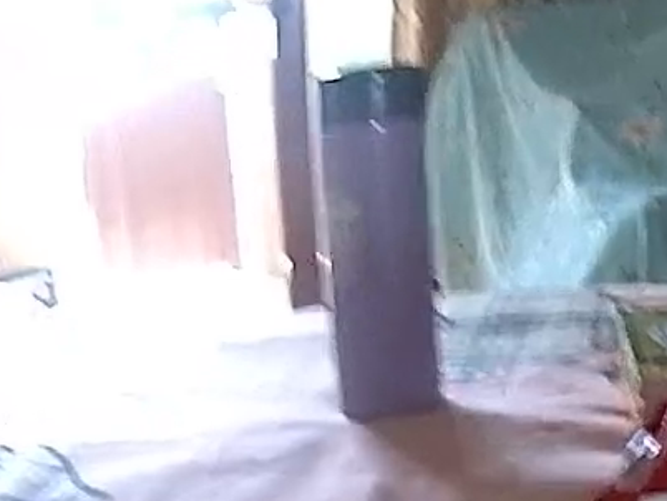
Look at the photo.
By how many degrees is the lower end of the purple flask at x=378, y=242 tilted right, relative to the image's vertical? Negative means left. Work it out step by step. Ends: lower x=396, y=417; upper x=366, y=67
Result: 5
